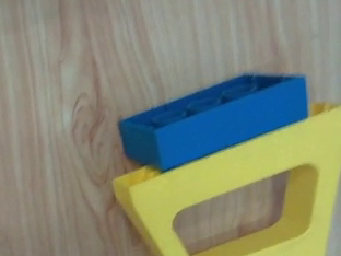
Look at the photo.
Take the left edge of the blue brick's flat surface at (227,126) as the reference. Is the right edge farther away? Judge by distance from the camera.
yes
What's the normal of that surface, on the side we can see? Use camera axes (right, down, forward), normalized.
(0.54, 0.09, -0.84)
